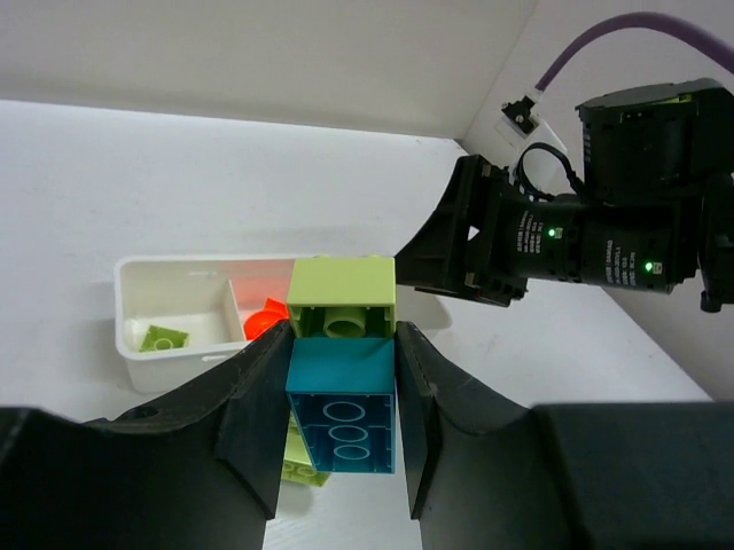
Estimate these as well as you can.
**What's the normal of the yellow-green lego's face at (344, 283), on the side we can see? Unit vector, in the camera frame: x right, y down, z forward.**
[-0.06, -0.72, -0.69]

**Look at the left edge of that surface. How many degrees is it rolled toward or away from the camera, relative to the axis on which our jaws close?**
3 deg away.

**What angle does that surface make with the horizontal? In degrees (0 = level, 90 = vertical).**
23 deg.

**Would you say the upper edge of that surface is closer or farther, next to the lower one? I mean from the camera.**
Farther.

